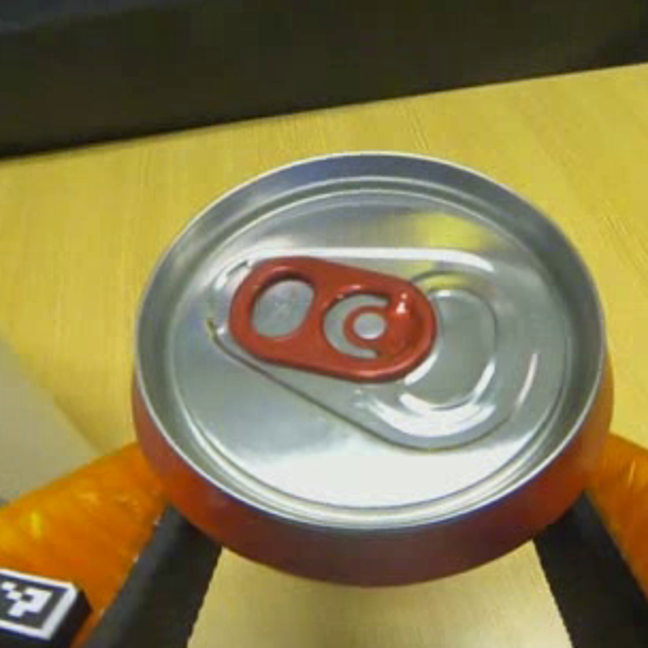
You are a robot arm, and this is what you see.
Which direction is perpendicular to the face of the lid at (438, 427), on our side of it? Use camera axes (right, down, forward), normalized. x=-0.12, y=-0.25, z=-0.96
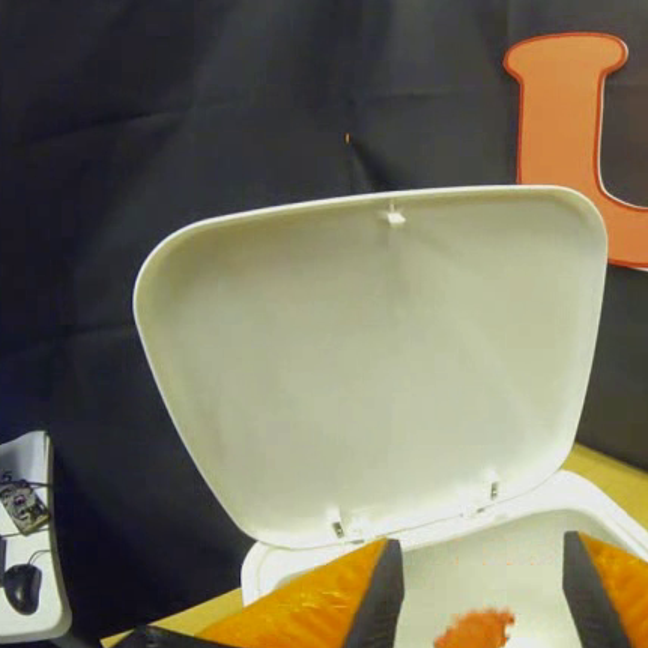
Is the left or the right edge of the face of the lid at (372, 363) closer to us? the left edge
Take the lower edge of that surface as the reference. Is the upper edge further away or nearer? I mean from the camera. nearer
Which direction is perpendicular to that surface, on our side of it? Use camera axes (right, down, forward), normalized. x=0.12, y=0.42, z=-0.90
